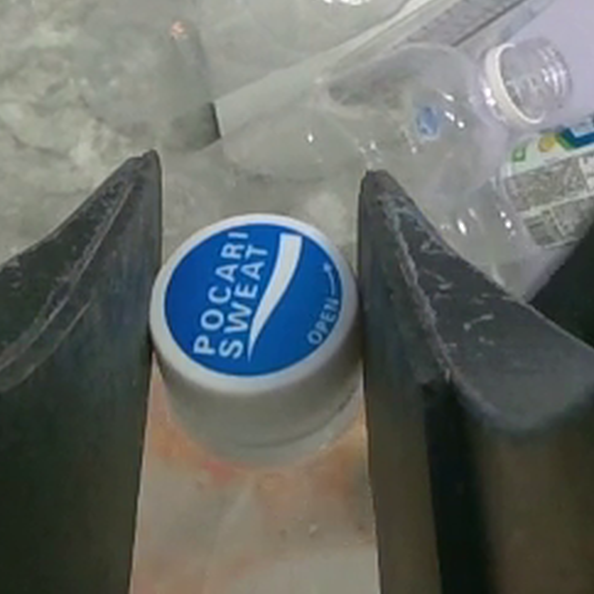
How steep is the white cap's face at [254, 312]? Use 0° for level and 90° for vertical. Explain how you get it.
Normal (right, down, forward): x=-0.03, y=-0.58, z=-0.81
Up: x=0.70, y=-0.18, z=-0.69
Result: 50°
